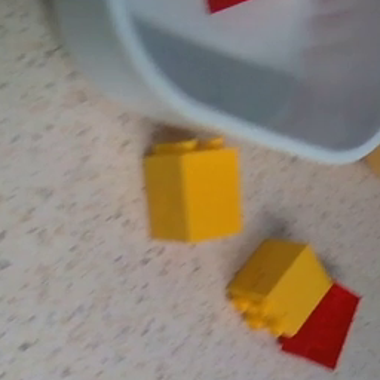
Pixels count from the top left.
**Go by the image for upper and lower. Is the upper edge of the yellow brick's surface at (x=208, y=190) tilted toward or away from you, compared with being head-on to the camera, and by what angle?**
1 degree toward me

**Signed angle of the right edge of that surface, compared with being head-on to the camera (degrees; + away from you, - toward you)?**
38

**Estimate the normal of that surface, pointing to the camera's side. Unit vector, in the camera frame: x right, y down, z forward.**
[0.58, 0.01, -0.81]

